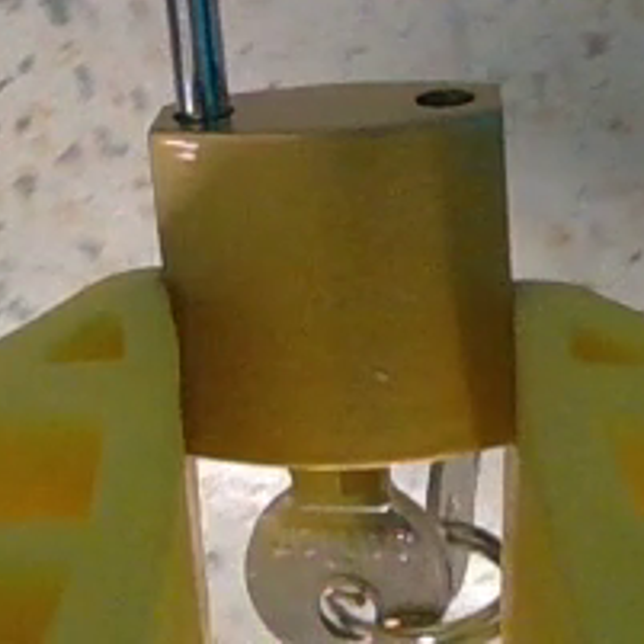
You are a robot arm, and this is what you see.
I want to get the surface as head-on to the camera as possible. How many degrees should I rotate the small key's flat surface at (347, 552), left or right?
turn it right by 7 degrees

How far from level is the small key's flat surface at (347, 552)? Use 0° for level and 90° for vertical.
13 degrees

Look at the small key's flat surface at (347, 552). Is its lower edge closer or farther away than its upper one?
farther away

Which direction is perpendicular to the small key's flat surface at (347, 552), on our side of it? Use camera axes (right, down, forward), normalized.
(-0.11, 0.48, -0.87)

